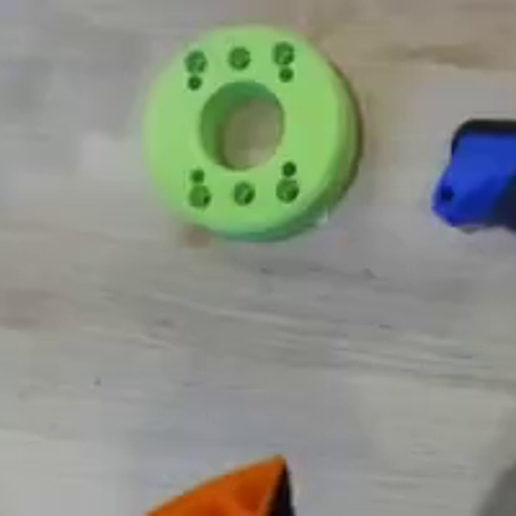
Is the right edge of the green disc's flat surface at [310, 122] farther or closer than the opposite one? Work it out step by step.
Normal (right, down, forward): [-0.38, -0.21, -0.90]
Result: Closer
